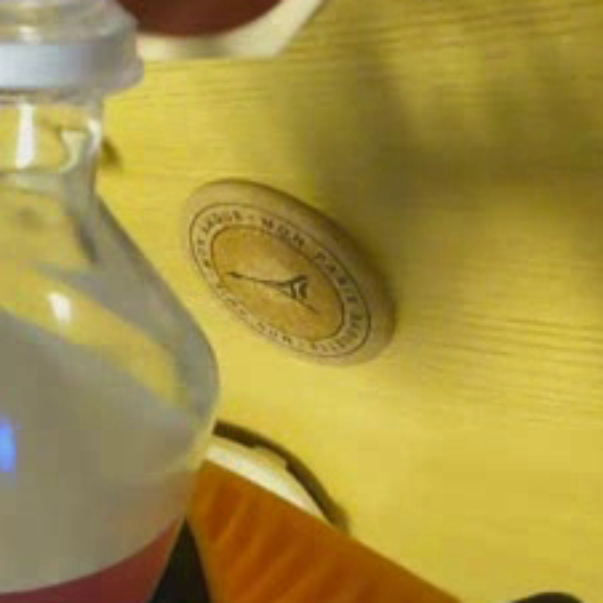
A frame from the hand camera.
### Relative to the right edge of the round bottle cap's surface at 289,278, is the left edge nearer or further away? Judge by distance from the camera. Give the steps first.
Normal (right, down, forward): x=-0.58, y=0.64, z=-0.51
Result: Further away

